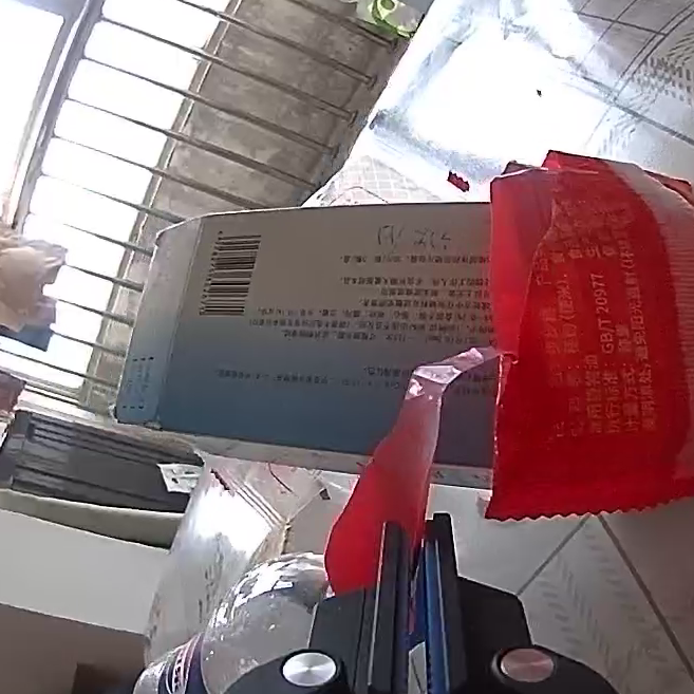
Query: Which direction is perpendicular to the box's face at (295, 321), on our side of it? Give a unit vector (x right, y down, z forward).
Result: [-0.41, -0.27, -0.87]
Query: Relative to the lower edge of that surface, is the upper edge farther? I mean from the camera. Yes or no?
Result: Yes.
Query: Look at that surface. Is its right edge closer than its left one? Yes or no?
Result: Yes.
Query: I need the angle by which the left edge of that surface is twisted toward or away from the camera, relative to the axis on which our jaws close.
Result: Away by 19 degrees.
